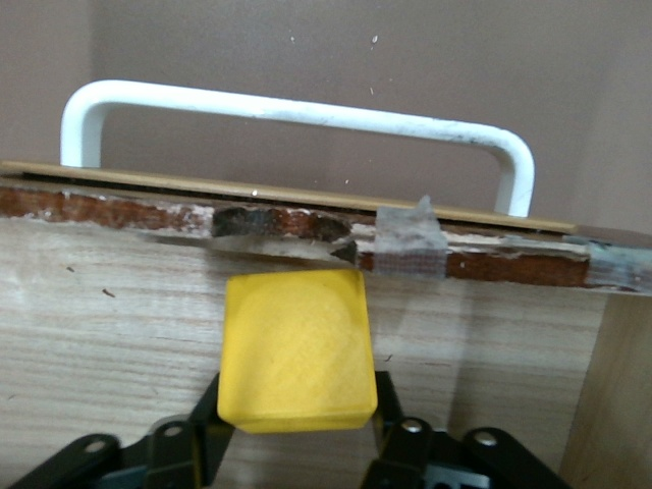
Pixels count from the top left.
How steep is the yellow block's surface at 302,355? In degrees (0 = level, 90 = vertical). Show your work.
Normal (right, down, forward): (-0.05, -0.29, -0.96)
Up: (0.03, 0.25, -0.97)
Result: 32°
